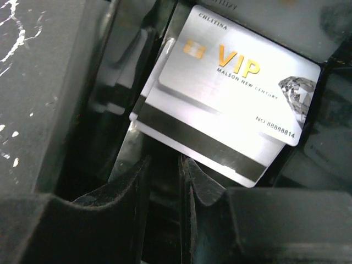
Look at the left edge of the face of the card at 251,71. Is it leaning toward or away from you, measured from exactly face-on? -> toward
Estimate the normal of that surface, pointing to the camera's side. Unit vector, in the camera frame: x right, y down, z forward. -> [0.11, -0.05, -0.99]
